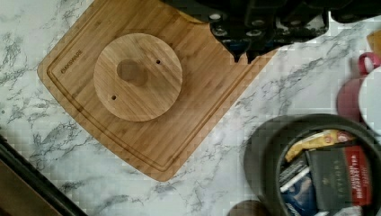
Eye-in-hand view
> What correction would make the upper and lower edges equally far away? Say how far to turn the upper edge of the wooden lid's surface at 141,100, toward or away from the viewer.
turn it 4° toward the viewer
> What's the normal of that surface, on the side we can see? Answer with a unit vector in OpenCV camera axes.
[-0.03, -0.04, -1.00]
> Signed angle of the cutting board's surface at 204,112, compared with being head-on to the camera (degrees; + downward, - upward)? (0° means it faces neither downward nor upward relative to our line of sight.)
-2
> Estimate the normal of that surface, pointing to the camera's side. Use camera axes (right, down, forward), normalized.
[-0.02, -0.05, -1.00]
